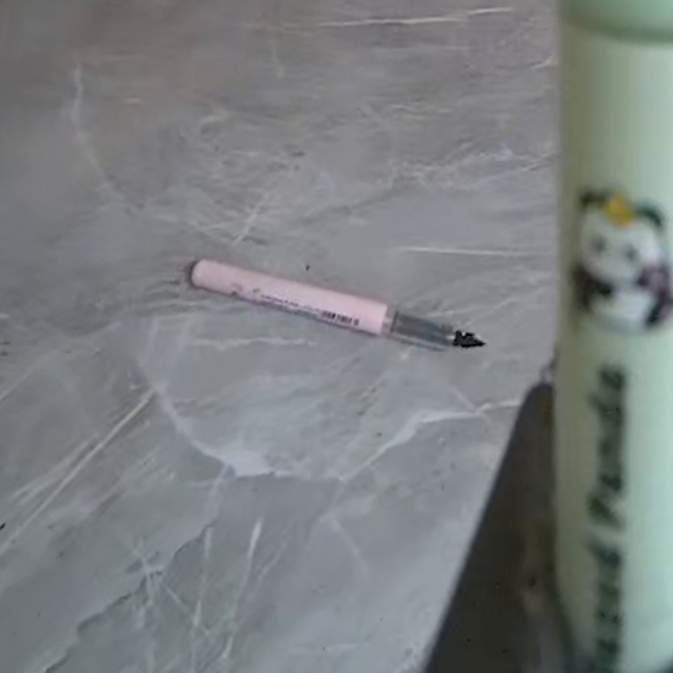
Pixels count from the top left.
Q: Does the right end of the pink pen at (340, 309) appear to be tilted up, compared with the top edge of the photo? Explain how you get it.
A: Ends: right (482, 346); left (191, 269)
Result: No
